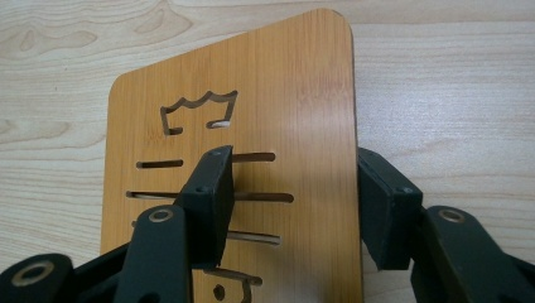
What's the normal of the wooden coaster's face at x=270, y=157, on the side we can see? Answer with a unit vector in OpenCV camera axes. (-0.43, -0.11, -0.89)
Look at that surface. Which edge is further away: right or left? Left.
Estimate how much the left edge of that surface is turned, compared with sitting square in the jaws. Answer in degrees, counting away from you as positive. 26
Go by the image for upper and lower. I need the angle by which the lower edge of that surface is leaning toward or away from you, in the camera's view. Toward by 6°.
